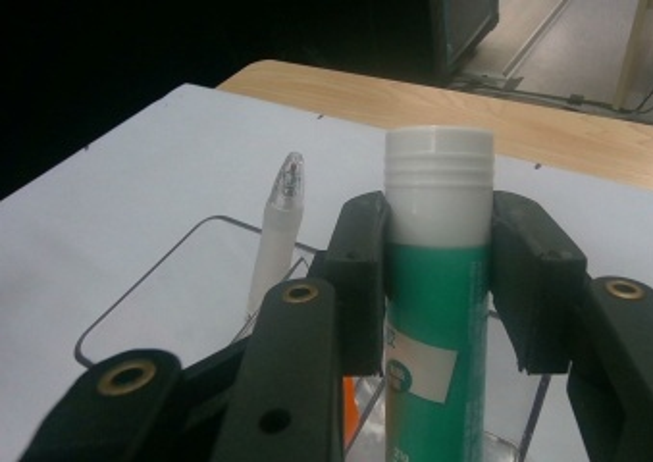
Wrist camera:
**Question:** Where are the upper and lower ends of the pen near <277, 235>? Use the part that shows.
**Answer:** <299, 153> and <255, 319>

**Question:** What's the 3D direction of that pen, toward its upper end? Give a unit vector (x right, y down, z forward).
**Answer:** x=0.27, y=-0.82, z=-0.51

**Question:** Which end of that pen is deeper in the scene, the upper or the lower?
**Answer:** Lower

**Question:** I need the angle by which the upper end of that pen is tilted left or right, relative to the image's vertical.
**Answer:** 15 deg right

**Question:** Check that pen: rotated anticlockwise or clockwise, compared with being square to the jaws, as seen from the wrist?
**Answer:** Clockwise

